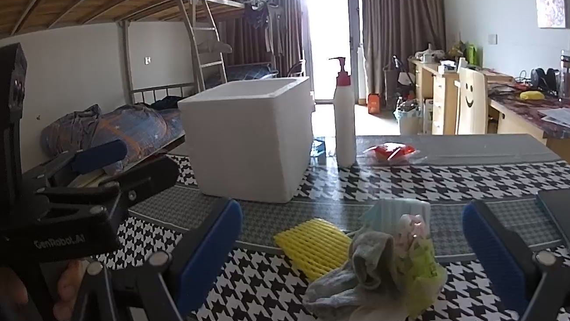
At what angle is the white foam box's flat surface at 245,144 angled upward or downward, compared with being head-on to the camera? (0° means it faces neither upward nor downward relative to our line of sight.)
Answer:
Down by 25 degrees
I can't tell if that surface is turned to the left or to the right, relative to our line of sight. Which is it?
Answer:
Left
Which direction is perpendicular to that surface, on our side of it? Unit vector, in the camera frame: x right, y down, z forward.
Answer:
[-0.31, 0.44, -0.84]
